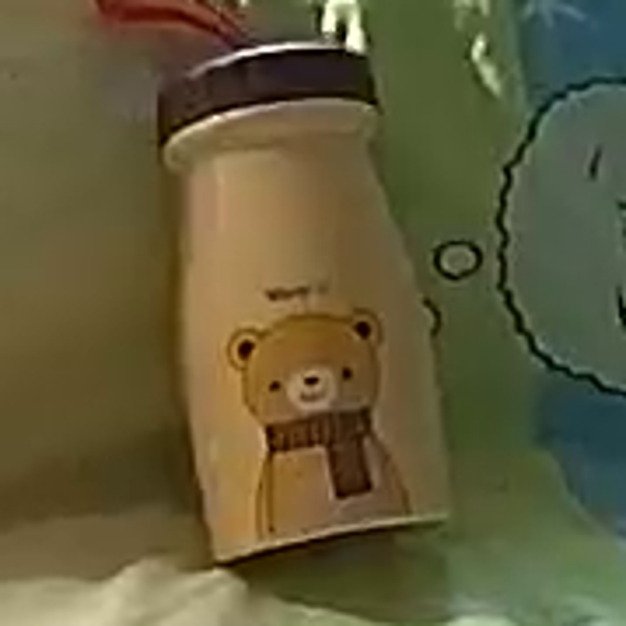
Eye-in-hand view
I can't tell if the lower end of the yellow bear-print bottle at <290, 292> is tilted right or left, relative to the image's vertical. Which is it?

Right.

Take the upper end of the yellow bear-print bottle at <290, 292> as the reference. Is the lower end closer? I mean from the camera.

Yes.

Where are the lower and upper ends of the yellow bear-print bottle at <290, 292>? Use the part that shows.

<332, 541> and <252, 44>

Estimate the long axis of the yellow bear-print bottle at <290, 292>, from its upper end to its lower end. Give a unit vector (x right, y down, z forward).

(0.17, 0.94, -0.29)

